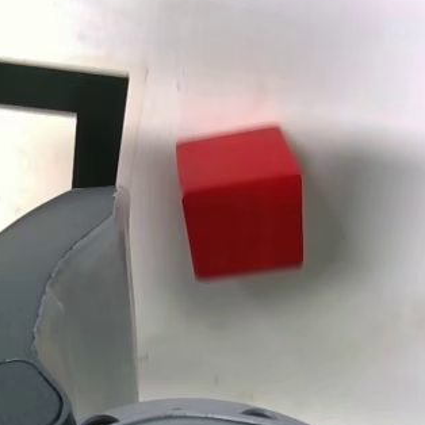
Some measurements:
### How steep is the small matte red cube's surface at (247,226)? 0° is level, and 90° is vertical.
1 degree

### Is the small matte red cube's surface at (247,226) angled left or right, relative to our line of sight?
Right

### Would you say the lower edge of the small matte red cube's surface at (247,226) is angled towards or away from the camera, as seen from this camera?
Away

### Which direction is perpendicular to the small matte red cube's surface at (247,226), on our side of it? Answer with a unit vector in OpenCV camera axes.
(0.11, 0.52, -0.85)

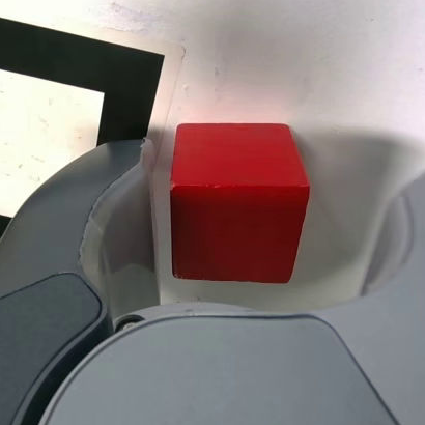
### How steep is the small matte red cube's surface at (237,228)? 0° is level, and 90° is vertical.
5 degrees

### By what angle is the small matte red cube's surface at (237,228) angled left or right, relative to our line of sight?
5 degrees right

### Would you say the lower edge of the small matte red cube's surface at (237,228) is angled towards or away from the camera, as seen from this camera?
Away

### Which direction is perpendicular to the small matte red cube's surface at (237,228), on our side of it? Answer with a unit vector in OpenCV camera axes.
(0.03, 0.55, -0.83)

